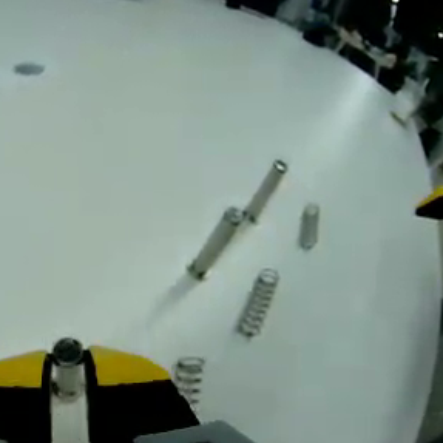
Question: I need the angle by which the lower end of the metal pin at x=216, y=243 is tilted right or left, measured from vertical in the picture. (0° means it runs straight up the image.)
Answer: Left by 34°.

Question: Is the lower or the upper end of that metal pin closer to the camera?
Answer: The upper end.

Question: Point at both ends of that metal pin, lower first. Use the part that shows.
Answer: x=193, y=276 and x=238, y=208

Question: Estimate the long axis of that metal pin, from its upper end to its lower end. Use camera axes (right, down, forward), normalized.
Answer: [-0.41, 0.65, 0.64]

